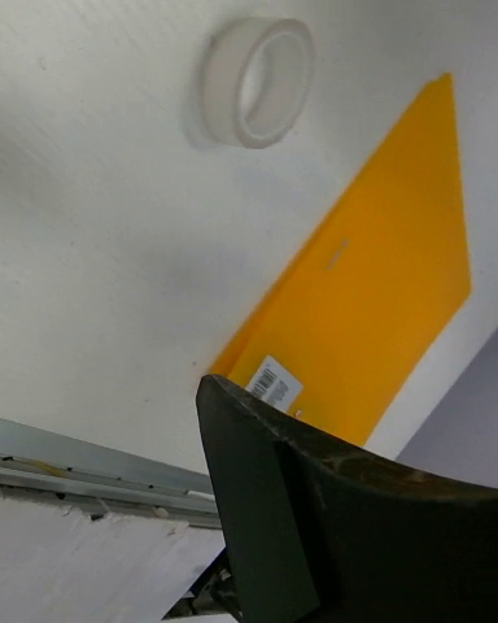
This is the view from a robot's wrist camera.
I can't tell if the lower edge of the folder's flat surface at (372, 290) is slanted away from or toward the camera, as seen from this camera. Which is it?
Away.

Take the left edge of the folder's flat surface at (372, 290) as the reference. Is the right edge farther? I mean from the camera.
Yes.

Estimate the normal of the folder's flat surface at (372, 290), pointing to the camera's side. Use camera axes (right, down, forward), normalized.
x=0.75, y=0.43, z=-0.51

